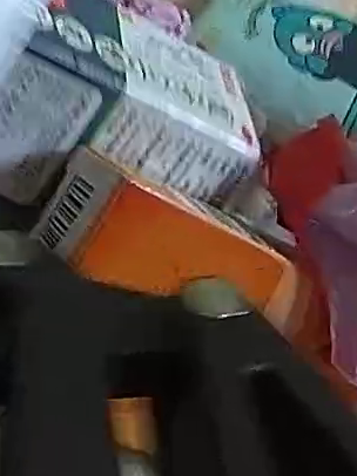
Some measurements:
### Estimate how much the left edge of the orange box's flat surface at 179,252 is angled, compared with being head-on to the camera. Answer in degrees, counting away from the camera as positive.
-29

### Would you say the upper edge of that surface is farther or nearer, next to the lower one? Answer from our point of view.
nearer

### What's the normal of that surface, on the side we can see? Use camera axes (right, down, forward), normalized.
x=0.45, y=0.31, z=-0.84

